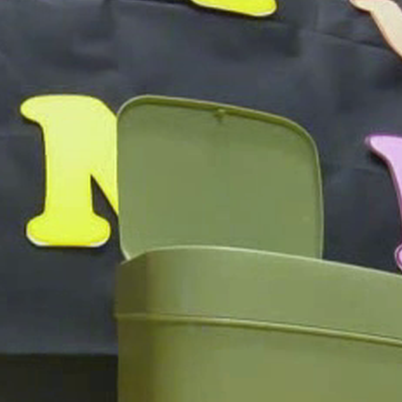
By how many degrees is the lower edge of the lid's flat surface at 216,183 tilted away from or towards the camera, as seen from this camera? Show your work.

Normal (right, down, forward): [0.18, -0.08, -0.98]
Result: 7° towards

